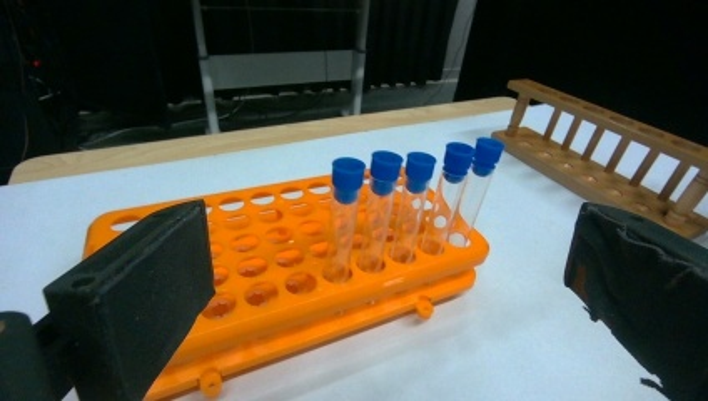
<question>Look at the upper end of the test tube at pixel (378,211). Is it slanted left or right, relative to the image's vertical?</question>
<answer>right</answer>
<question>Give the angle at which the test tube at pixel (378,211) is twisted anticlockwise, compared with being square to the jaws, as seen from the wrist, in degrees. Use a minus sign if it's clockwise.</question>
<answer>-4</answer>
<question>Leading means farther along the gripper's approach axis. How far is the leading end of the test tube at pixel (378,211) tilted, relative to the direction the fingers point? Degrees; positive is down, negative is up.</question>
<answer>72</answer>
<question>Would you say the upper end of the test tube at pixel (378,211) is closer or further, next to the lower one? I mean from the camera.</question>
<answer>closer</answer>
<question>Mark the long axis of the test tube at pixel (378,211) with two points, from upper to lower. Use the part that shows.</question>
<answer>(387,151) and (370,272)</answer>
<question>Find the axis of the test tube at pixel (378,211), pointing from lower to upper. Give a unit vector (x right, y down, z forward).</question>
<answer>(0.07, -0.81, -0.58)</answer>
